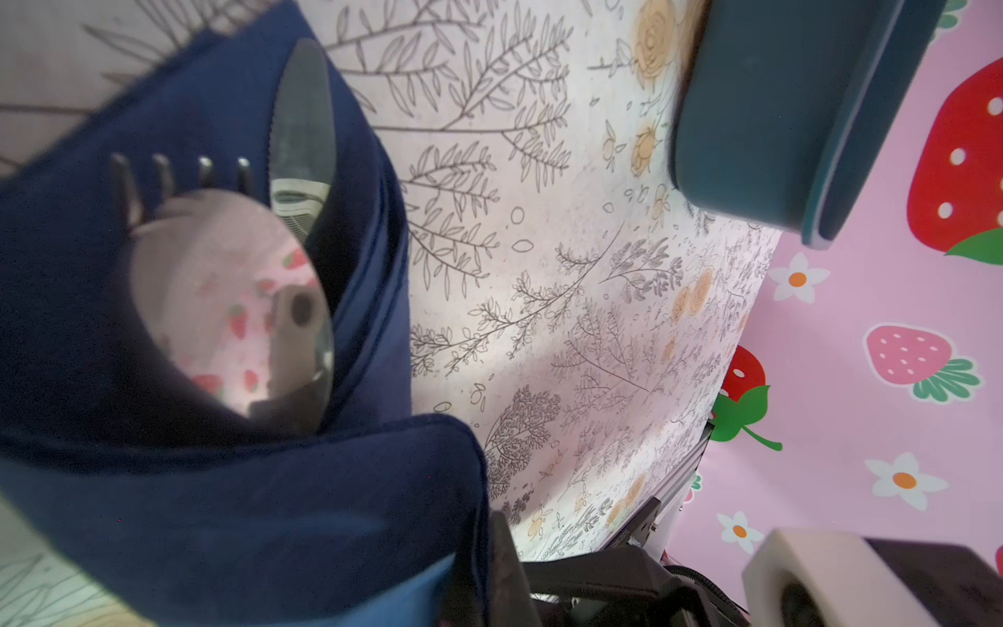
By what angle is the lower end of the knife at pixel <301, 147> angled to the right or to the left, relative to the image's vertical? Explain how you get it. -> Ends: lower <292, 240>; upper <311, 39>
Result: to the left by 5 degrees
